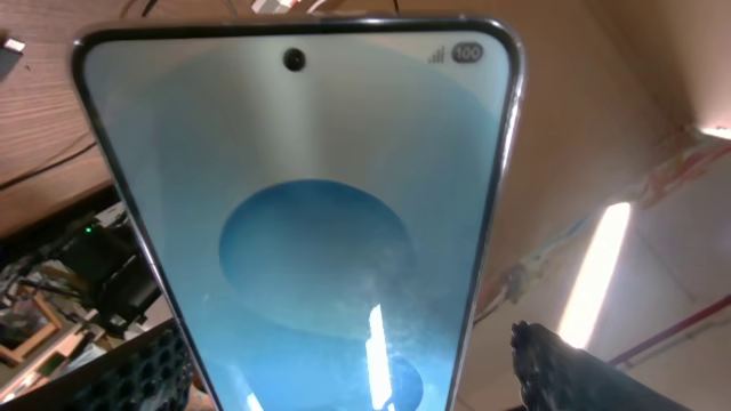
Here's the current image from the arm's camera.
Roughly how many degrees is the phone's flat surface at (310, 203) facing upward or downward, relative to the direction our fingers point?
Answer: 4 degrees down
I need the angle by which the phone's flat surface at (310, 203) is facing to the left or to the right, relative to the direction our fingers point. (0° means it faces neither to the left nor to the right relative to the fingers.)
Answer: 2 degrees right
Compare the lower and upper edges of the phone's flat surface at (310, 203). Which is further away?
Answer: Lower
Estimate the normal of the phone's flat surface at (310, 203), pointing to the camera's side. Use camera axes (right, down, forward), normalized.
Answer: (0.03, 0.50, -0.87)
